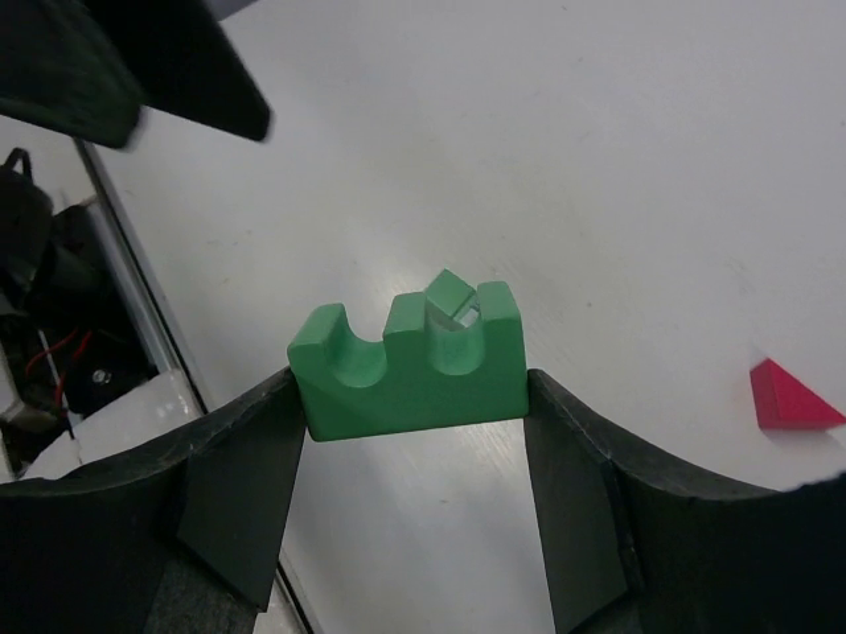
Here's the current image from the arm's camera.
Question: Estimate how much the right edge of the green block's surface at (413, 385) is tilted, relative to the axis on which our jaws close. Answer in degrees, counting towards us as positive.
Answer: 1

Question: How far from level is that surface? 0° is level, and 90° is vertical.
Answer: 35°

